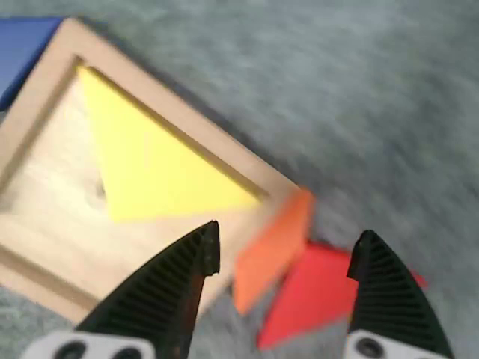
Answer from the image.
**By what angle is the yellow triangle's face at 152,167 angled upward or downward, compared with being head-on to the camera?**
Down by 17 degrees.

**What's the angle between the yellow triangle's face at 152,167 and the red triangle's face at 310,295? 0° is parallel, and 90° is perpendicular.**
2 degrees.

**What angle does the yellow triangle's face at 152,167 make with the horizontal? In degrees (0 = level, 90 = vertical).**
0 degrees.

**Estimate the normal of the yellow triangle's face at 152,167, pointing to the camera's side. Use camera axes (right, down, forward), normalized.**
(0.05, 0.33, -0.94)

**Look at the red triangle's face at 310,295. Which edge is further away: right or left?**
Right.

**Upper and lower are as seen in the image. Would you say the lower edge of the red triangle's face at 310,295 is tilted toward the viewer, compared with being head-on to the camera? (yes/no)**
No.

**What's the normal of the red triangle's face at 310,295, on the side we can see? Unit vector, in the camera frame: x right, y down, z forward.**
(0.08, 0.30, -0.95)

